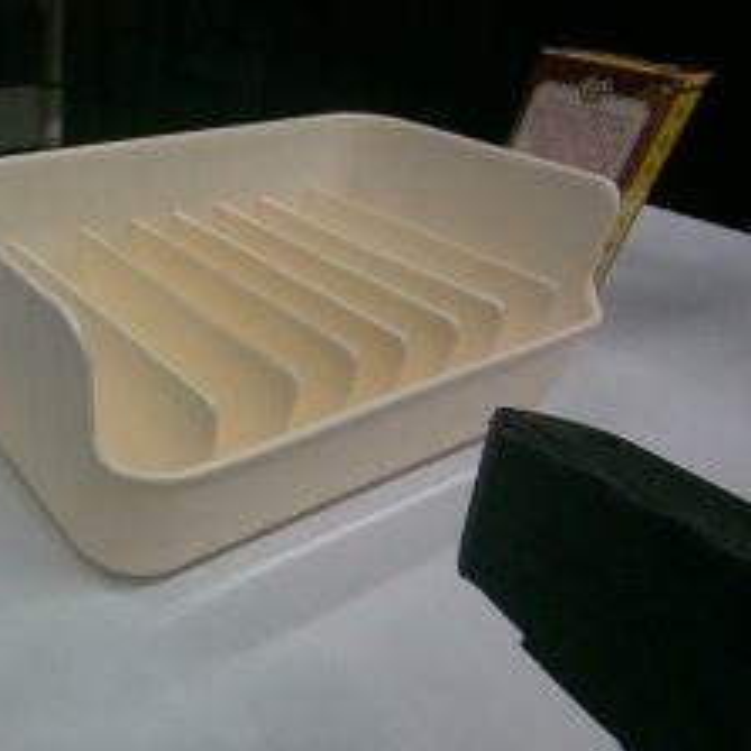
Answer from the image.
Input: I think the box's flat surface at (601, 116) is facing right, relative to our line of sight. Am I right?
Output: no
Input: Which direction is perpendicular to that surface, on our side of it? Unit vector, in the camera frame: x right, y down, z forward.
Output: [-0.57, 0.14, -0.81]
